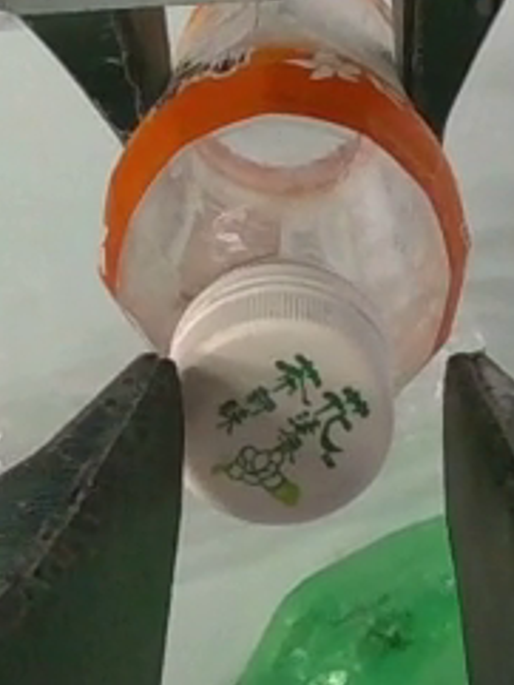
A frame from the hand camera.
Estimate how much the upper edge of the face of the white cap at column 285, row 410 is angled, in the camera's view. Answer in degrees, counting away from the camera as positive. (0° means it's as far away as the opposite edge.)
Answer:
-28
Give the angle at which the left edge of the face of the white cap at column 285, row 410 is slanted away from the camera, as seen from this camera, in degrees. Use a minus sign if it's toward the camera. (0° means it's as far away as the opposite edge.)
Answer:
5
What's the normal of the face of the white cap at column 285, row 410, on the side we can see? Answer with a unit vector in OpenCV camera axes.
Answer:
x=-0.09, y=0.42, z=-0.90
